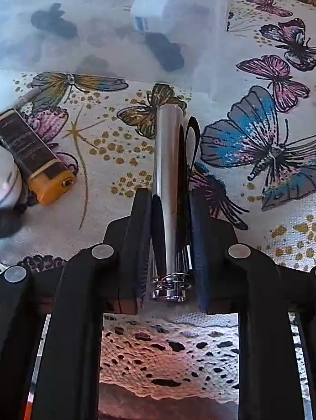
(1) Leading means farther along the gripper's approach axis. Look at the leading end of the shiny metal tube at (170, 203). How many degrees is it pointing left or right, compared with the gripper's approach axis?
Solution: 0 degrees
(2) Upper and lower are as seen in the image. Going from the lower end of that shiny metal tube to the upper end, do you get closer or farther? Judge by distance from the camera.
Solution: farther
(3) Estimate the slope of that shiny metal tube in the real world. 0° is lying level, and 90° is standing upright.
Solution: 0 degrees
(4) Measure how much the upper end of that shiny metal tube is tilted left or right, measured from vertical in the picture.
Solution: 1 degree left
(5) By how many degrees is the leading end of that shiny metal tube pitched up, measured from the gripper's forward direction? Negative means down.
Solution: 36
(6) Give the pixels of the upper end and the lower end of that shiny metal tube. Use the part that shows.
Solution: (169, 104) and (171, 302)
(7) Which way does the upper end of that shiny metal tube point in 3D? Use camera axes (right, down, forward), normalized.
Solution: (0.01, -0.92, 0.38)
